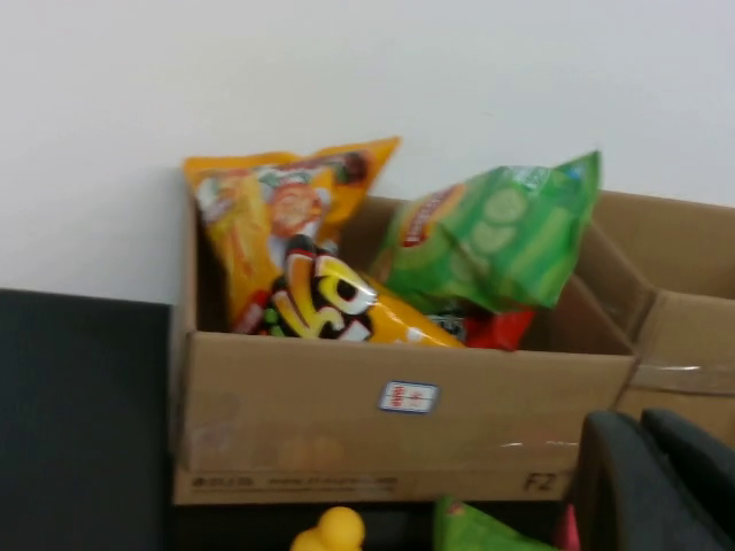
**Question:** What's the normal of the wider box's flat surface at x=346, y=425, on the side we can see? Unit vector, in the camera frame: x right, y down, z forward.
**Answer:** x=0.17, y=0.60, z=-0.78

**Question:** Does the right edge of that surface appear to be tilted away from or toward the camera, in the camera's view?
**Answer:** Away

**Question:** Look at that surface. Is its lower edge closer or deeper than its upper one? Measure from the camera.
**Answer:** Deeper

